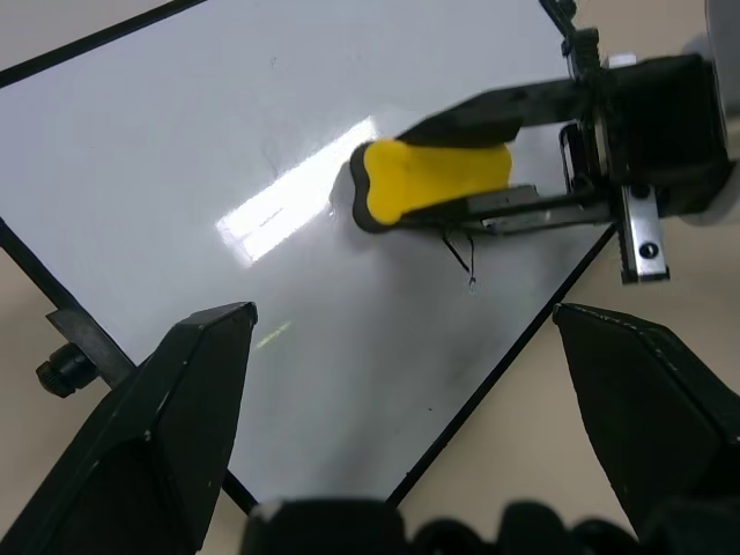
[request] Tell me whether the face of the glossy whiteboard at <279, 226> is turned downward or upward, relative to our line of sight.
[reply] upward
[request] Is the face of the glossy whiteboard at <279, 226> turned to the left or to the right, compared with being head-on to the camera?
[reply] to the right
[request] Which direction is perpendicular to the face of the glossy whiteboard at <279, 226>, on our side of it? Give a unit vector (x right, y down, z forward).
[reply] x=0.39, y=-0.18, z=-0.90
